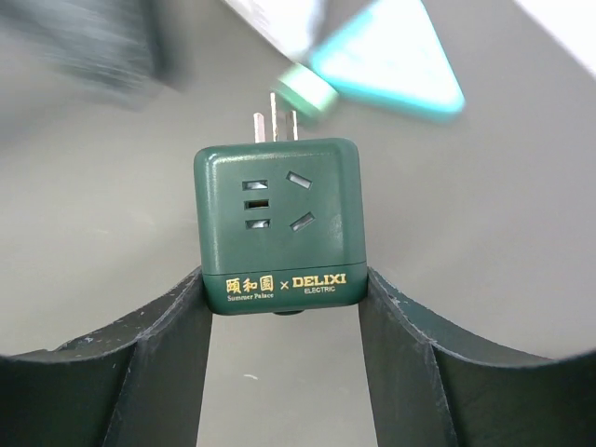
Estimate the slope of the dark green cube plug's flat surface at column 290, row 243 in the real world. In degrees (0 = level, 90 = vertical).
20 deg
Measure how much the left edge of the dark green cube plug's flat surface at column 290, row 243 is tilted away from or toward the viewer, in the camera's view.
toward the viewer by 1 deg
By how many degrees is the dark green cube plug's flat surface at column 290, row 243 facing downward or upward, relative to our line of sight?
downward by 6 deg
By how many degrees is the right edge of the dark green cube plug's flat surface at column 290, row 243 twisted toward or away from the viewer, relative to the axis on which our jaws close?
away from the viewer by 2 deg
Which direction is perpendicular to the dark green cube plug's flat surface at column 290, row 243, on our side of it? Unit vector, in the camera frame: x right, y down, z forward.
[0.04, 0.04, -1.00]
